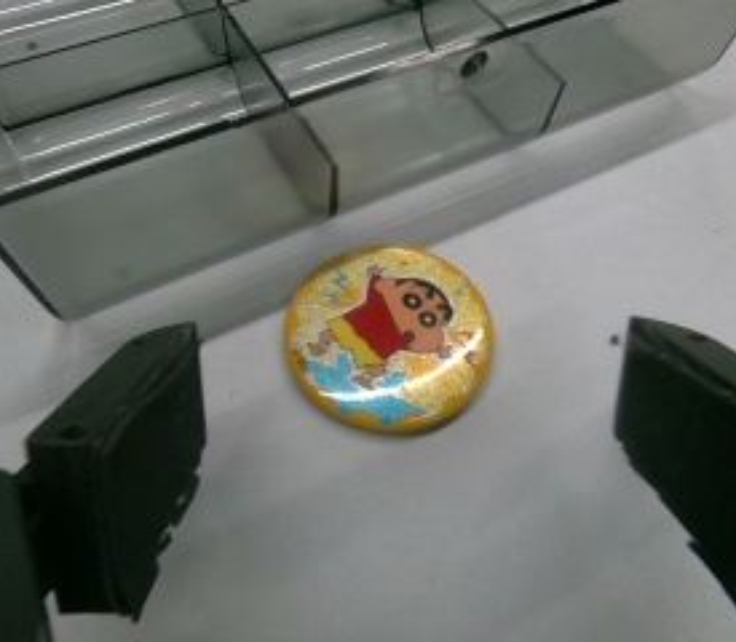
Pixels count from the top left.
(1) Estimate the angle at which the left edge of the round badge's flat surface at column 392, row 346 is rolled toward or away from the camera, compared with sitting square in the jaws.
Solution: 1° toward
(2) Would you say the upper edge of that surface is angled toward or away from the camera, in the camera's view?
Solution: away
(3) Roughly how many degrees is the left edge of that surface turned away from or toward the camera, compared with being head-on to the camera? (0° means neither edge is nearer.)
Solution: 5° toward
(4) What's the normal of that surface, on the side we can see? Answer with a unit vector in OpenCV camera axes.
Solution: x=0.04, y=-0.47, z=-0.88
